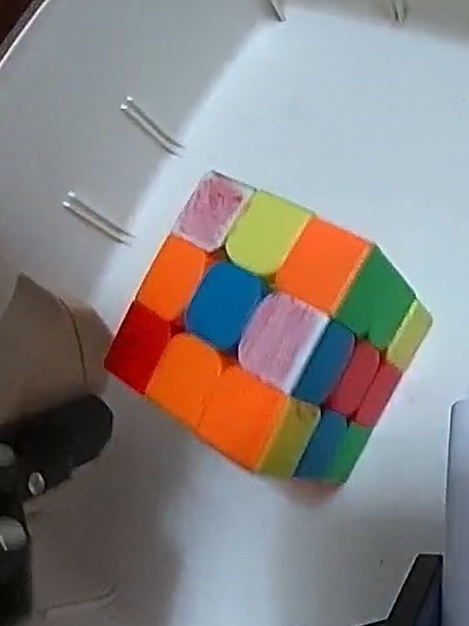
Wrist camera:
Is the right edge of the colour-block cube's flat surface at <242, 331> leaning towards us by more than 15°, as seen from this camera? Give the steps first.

Normal (right, down, forward): (-0.50, -0.29, -0.81)
Result: Yes.

